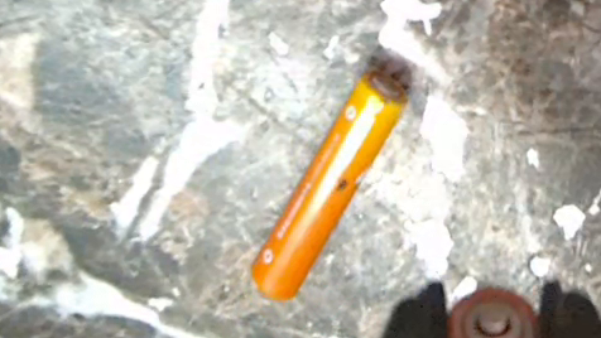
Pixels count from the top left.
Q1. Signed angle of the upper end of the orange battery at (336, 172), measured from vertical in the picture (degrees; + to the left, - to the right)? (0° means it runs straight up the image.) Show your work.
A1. Ends: upper (401, 61); lower (265, 295)
Result: -30

